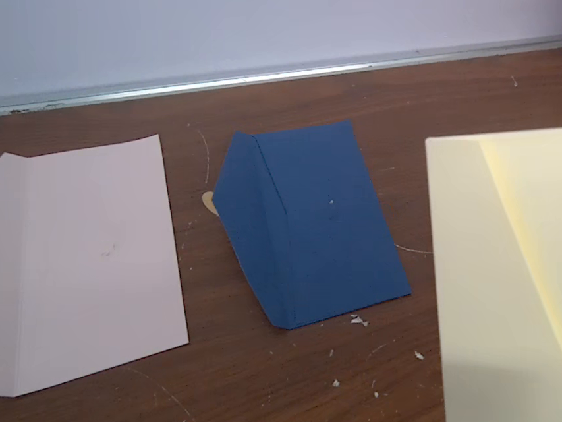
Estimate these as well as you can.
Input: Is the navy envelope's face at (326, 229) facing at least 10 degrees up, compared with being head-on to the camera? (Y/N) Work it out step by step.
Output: Normal (right, down, forward): x=-0.08, y=-0.59, z=-0.80
Result: Y
